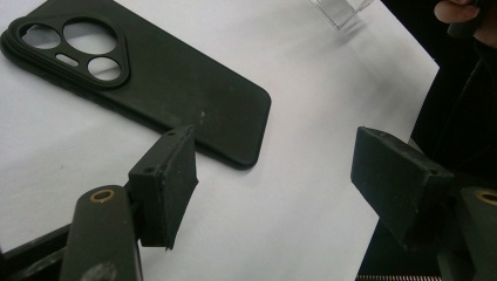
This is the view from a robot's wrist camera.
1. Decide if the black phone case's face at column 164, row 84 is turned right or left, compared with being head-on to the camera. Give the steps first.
Normal (right, down, forward): [0.47, -0.39, -0.79]
Result: right
